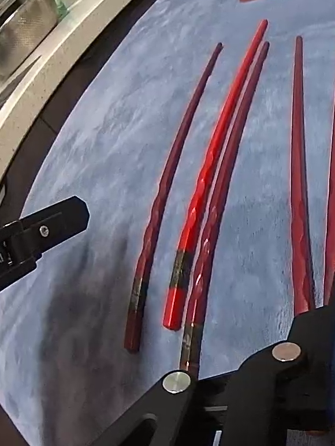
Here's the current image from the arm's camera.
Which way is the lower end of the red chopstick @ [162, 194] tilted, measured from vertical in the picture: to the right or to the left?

to the left

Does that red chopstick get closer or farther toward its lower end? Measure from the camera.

closer

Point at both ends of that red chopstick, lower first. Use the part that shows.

[130, 351] and [220, 43]

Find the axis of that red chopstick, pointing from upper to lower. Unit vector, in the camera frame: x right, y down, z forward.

x=-0.24, y=0.89, z=-0.38

